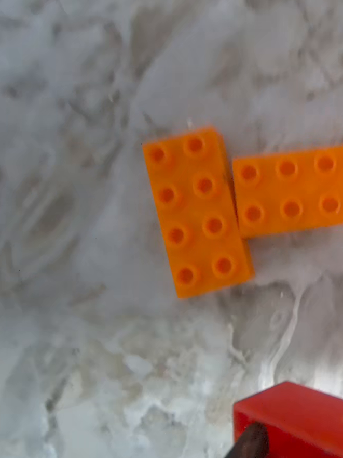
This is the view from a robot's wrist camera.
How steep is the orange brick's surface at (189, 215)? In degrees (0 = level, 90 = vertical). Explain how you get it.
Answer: Normal (right, down, forward): (-0.41, -0.06, -0.91)
Up: (-0.46, -0.04, -0.89)
Result: 3 degrees.
